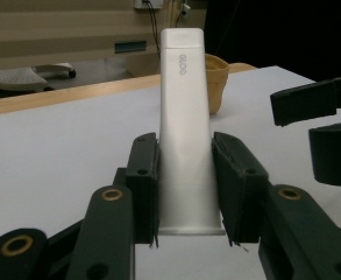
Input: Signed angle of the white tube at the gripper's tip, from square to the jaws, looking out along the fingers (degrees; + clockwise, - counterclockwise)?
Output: 0
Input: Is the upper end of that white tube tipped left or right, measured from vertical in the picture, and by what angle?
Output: 3° left
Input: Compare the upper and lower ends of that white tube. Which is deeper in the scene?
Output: the upper end
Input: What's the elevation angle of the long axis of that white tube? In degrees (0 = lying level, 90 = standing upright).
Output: 35°
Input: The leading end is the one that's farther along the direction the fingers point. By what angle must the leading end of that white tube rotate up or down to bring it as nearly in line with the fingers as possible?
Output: turn it 52° down
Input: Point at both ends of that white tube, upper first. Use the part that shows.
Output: [180, 28] and [190, 234]
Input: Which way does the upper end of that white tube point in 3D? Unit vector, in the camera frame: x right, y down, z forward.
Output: [-0.02, -0.94, 0.34]
